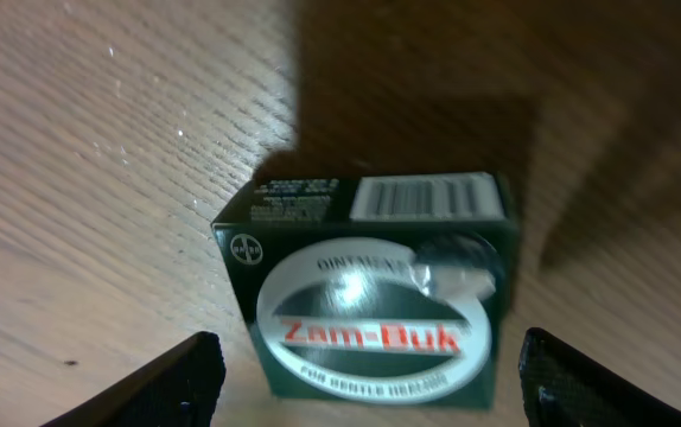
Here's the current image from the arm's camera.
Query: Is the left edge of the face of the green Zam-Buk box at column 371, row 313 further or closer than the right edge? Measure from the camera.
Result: further
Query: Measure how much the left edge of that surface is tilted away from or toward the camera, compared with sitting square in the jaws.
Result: away by 9 deg
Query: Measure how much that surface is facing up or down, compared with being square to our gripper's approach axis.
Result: down by 6 deg
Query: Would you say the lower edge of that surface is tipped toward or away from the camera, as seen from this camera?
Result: away
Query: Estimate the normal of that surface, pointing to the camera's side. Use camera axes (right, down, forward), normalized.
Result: [-0.21, 0.52, -0.83]
